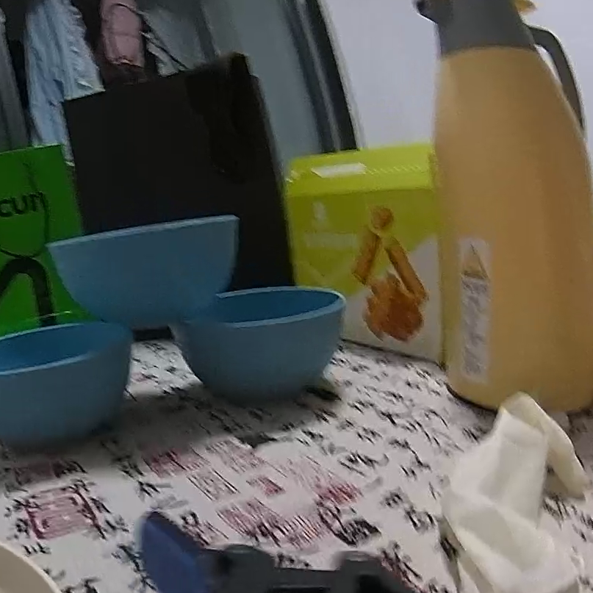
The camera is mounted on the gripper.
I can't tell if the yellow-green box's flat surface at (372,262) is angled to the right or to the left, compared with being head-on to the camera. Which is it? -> to the left
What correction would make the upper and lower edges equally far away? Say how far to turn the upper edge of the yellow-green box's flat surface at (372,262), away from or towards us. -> turn it 7° away from us
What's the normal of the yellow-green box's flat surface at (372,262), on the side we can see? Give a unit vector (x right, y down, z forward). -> (-0.74, 0.14, -0.66)
